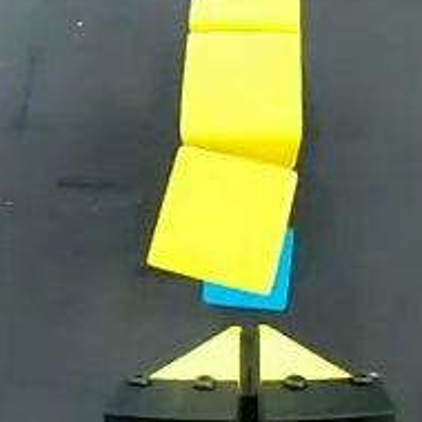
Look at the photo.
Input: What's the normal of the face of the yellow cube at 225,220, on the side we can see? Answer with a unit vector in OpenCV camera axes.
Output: x=-0.09, y=-0.20, z=-0.98
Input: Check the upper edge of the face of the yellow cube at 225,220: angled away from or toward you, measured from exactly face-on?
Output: away
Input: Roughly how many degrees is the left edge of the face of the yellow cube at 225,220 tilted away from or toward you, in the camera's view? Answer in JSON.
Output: {"direction": "away", "degrees": 4}
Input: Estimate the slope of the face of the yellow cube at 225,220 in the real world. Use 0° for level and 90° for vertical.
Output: 2°
